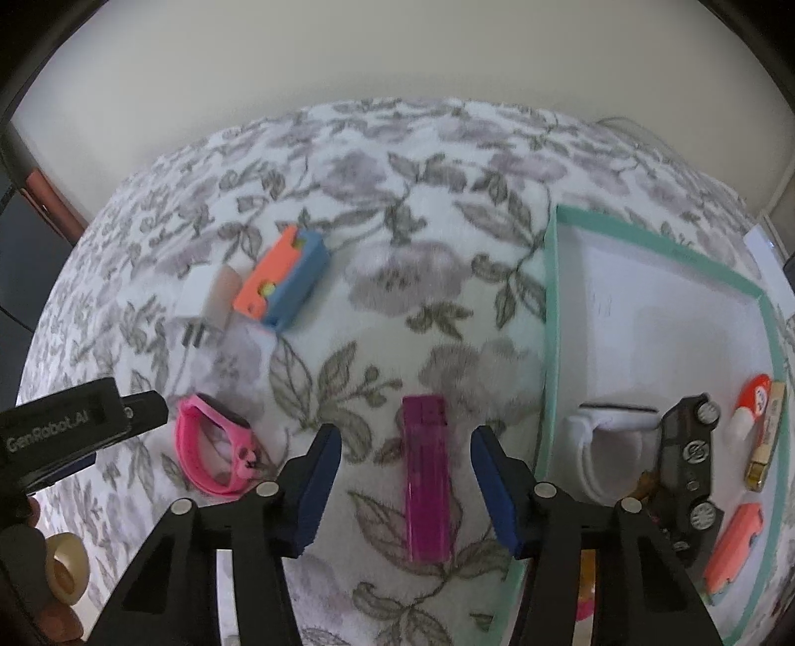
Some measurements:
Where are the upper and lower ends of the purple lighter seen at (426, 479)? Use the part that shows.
(422, 395) and (429, 562)
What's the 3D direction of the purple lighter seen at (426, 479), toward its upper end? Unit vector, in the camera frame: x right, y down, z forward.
[-0.02, -0.89, 0.46]
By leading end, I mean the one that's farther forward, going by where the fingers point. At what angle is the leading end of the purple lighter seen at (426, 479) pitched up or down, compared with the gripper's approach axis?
up by 53 deg
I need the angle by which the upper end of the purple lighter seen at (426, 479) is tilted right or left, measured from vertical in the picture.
left by 2 deg
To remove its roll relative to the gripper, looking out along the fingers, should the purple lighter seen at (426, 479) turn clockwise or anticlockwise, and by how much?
turn it clockwise by 2 deg
